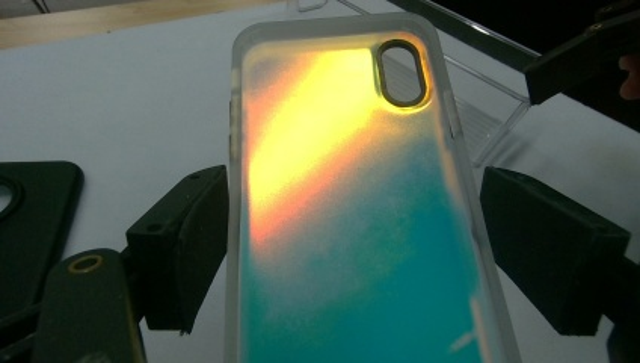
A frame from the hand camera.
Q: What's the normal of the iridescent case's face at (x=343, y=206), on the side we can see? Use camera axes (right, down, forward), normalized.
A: x=-0.02, y=-0.35, z=-0.93
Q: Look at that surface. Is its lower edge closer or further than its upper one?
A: closer
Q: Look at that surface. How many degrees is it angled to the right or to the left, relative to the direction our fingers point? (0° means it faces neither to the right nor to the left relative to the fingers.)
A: 2° left
